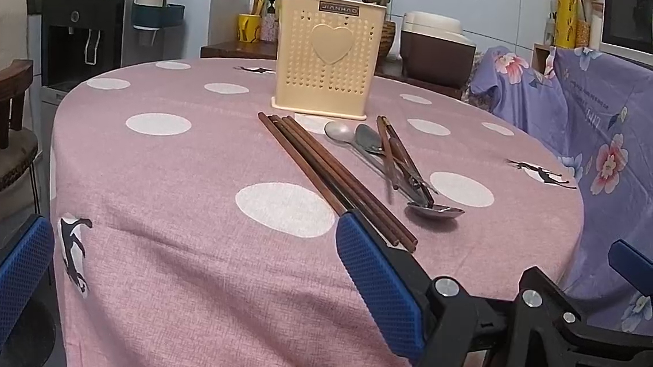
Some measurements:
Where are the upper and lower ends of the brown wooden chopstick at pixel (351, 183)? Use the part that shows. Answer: (287, 116) and (412, 252)
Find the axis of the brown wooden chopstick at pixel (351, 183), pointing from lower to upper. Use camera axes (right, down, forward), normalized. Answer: (-0.41, -0.49, 0.77)
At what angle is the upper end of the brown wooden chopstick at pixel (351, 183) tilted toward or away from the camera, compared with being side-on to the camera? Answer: 52 degrees away
